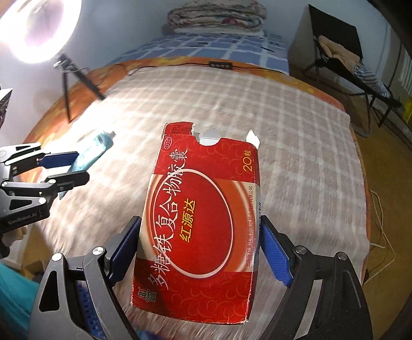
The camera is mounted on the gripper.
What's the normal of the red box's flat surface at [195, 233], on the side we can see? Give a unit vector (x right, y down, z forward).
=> [0.02, -0.42, -0.91]
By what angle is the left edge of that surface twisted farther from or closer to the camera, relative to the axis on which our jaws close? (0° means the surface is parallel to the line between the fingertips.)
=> 1° farther from the camera.
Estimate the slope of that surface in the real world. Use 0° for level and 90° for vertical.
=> 7°.
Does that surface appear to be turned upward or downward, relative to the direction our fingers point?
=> Upward.
